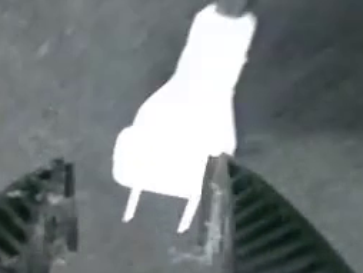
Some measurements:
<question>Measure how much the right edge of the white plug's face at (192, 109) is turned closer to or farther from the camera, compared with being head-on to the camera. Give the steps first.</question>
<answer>Normal (right, down, forward): [-0.03, 0.66, -0.75]
Result: 1 deg closer to the camera</answer>
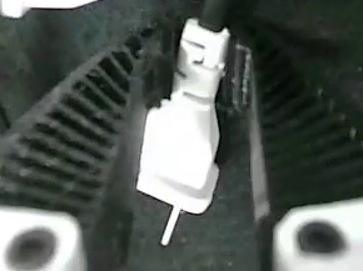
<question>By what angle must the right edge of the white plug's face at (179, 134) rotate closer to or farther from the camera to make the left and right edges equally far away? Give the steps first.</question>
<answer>Normal (right, down, forward): [-0.21, 0.55, -0.81]
Result: turn it 15 deg farther from the camera</answer>
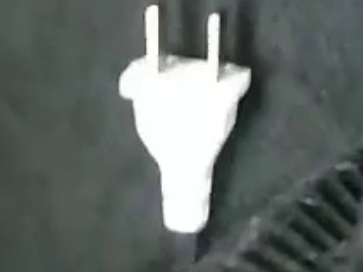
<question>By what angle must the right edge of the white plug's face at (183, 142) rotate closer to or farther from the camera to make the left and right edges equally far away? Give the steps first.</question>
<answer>Normal (right, down, forward): [-0.20, 0.60, -0.78]
Result: turn it 14 deg farther from the camera</answer>
